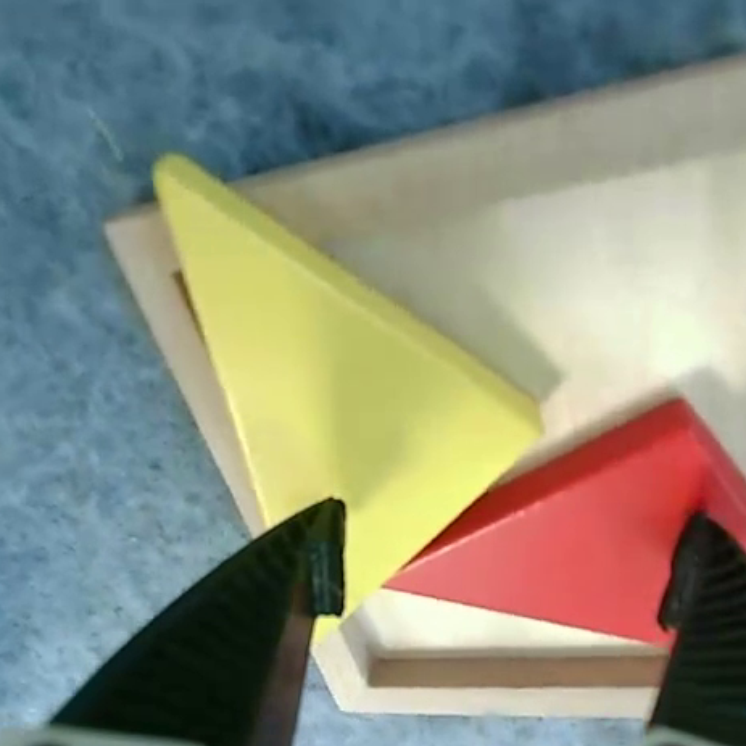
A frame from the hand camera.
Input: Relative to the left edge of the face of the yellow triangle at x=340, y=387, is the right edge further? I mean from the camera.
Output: No.
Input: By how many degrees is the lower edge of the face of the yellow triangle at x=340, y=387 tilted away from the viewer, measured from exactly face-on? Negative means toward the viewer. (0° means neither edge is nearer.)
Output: 35
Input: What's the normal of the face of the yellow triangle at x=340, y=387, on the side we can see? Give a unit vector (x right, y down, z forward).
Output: x=-0.21, y=0.55, z=-0.81
